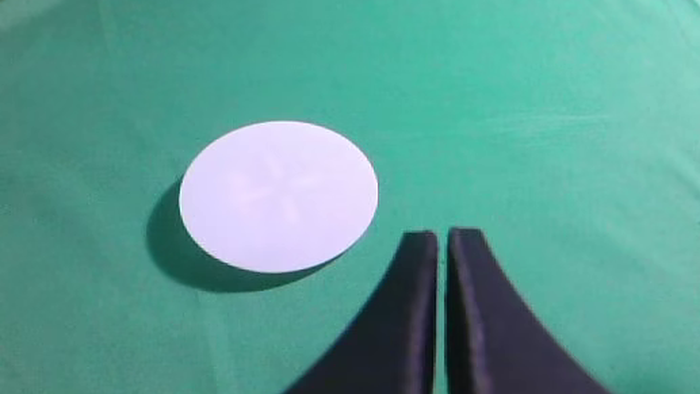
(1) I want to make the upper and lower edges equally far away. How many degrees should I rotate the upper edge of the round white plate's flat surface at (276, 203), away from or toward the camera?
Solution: turn it toward the camera by 39 degrees
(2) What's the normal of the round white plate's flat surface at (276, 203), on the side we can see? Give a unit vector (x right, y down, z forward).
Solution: x=0.02, y=-0.63, z=-0.77
